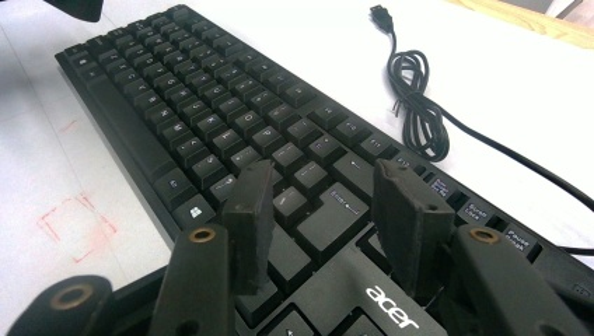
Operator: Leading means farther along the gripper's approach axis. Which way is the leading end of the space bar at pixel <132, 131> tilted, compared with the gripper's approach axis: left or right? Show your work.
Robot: Ends: upper <94, 82>; lower <165, 175>
Axis, lower to upper (right, down, forward): x=-0.66, y=-0.57, z=0.50
Fingers: x=-0.01, y=-0.31, z=0.95
Result: left
